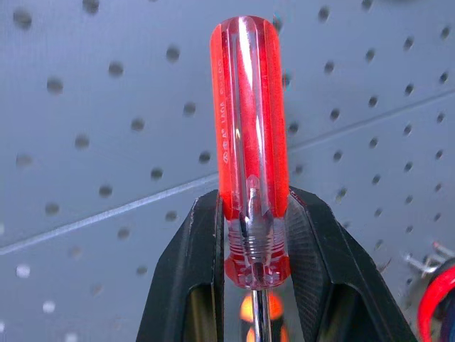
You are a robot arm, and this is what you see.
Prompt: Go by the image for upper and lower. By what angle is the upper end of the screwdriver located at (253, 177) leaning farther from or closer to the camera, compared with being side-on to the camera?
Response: 9 deg closer to the camera

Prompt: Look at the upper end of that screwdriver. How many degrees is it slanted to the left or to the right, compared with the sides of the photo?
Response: 3 deg to the left

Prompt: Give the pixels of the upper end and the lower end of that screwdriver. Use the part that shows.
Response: (244, 16) and (261, 341)

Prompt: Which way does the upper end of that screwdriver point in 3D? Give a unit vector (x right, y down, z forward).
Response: [-0.06, -0.99, -0.09]

